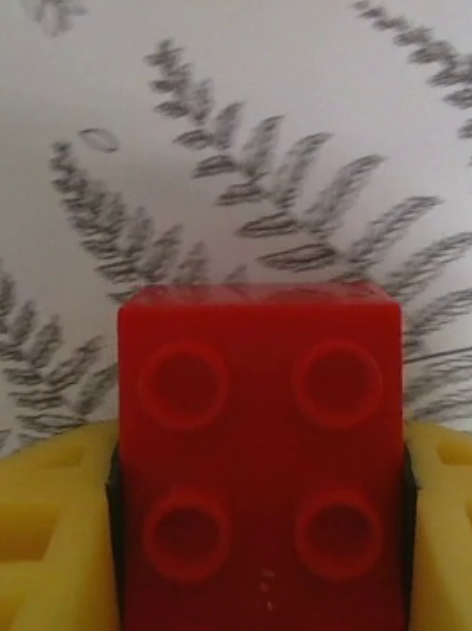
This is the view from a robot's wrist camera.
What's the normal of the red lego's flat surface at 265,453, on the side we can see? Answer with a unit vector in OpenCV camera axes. [-0.03, 0.16, -0.99]
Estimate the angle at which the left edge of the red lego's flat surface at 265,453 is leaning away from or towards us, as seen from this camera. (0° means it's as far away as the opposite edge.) 0°.
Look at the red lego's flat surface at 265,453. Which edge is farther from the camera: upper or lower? Lower.
